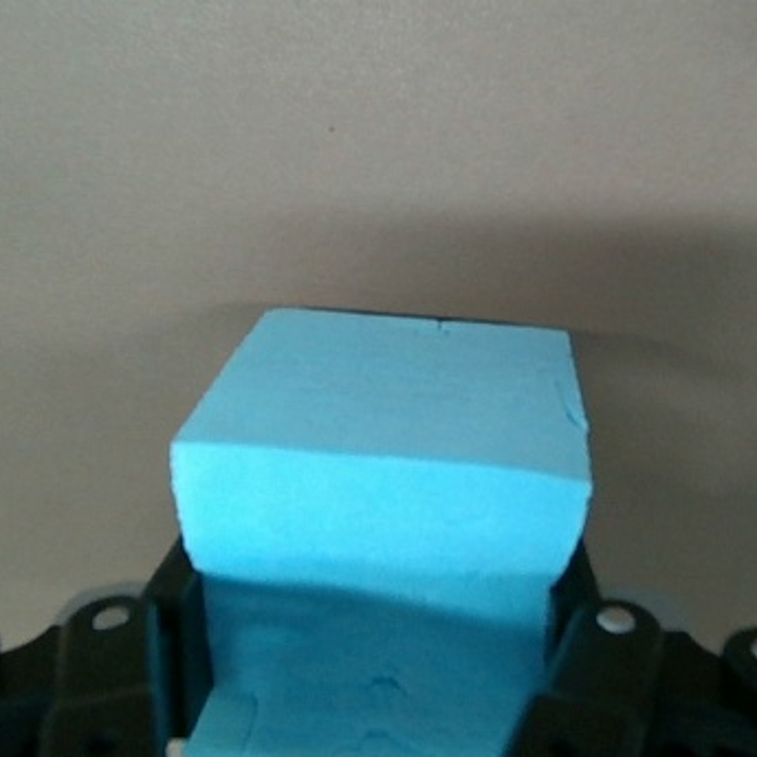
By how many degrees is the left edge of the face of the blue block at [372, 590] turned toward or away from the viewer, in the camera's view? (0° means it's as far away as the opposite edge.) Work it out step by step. Normal (right, down, forward): [-0.13, 0.39, -0.91]
Result: Away by 9°
